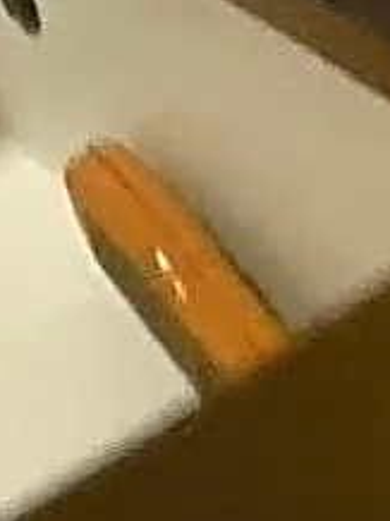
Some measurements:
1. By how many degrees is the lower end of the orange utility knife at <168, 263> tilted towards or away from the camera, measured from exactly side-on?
36 deg towards.
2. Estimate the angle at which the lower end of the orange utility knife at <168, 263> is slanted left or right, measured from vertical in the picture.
38 deg right.
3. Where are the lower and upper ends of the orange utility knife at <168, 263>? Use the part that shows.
<255, 376> and <80, 150>
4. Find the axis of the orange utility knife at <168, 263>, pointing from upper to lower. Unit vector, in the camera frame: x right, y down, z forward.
(0.51, 0.64, -0.57)
